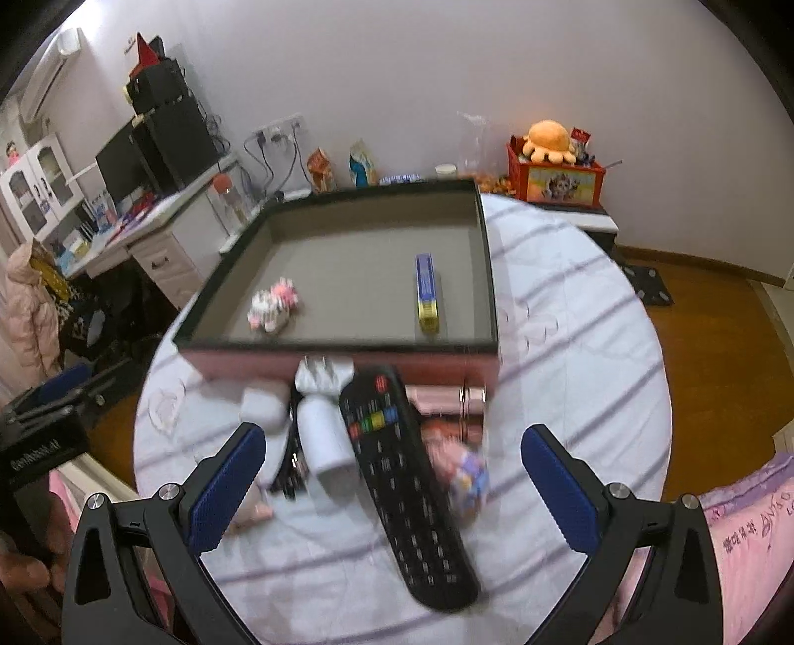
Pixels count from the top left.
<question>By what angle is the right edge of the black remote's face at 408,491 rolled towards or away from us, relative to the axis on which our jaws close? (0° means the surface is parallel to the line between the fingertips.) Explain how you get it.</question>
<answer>Normal (right, down, forward): x=-0.54, y=-0.18, z=-0.82
Line between the fingertips: x=1.00, y=0.00, z=0.02
Result: towards by 34 degrees</answer>
